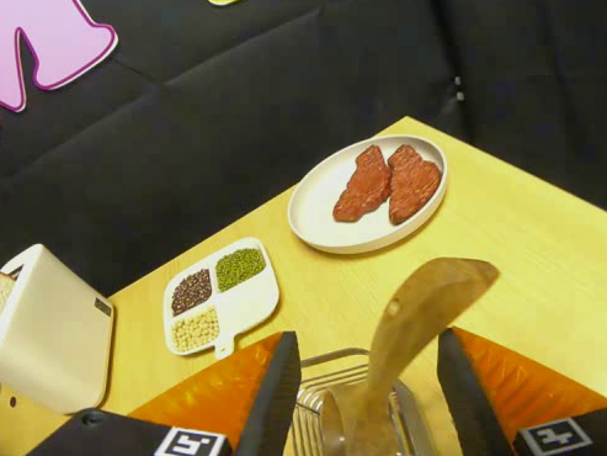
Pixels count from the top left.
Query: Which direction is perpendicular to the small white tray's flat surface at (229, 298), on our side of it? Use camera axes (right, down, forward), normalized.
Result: x=-0.47, y=-0.65, z=-0.60
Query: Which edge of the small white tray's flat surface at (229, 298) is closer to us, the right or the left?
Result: Right
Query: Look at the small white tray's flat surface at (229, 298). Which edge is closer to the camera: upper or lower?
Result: Lower
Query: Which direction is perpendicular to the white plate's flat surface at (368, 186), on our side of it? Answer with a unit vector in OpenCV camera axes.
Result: x=-0.55, y=-0.60, z=-0.58
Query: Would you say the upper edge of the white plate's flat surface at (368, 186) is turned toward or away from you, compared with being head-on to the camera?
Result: Away
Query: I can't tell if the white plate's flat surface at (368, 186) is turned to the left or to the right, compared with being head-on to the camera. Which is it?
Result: Left
